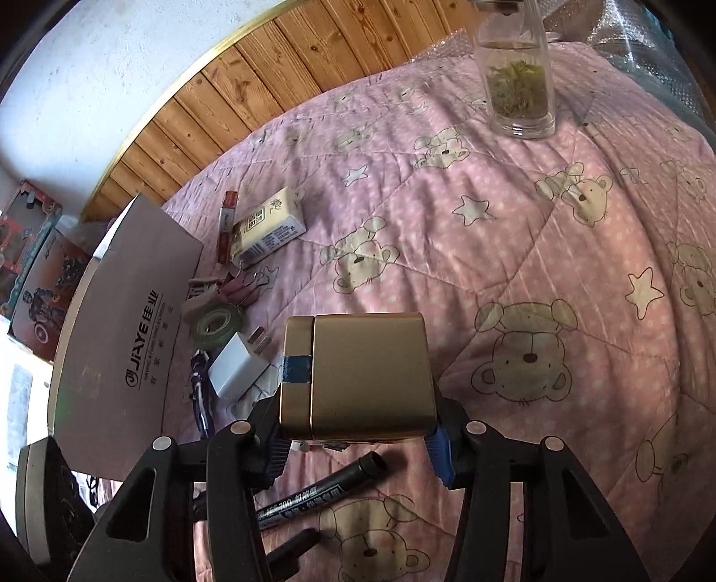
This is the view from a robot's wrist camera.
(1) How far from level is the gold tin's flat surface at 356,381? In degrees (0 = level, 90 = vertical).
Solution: 23 degrees
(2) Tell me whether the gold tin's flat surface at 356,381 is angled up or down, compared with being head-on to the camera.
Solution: Up
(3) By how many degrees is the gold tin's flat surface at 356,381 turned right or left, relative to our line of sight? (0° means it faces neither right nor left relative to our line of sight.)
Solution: Left by 2 degrees
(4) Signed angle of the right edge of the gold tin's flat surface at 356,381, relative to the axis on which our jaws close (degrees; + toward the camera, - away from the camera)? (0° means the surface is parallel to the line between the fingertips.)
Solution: 2
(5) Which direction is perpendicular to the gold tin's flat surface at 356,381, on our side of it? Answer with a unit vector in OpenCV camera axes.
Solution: (-0.02, -0.55, -0.84)
